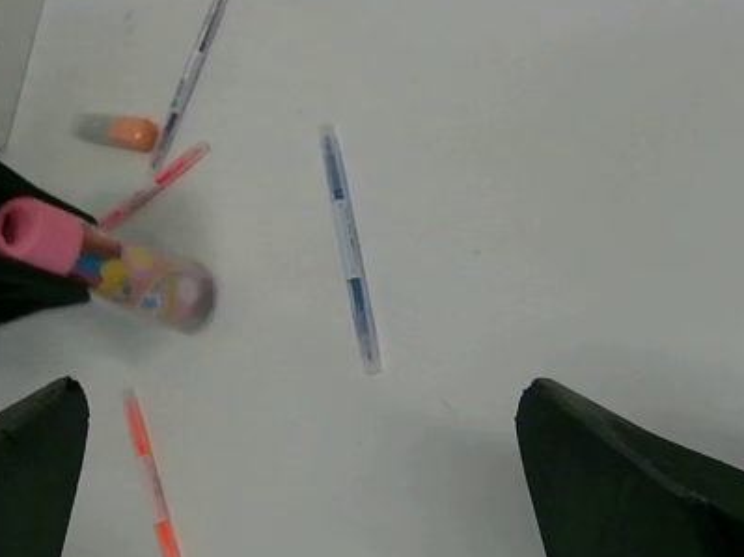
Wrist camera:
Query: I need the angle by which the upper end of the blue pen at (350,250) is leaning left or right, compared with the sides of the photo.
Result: Left by 11°.
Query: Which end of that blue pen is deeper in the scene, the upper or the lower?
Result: The upper end.
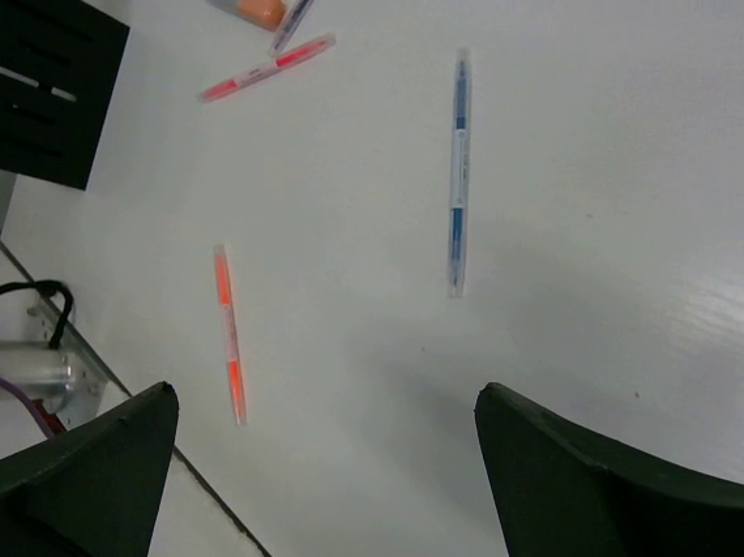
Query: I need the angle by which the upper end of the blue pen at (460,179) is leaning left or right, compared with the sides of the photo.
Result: Right by 2°.
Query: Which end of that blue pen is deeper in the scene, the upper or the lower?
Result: The upper end.
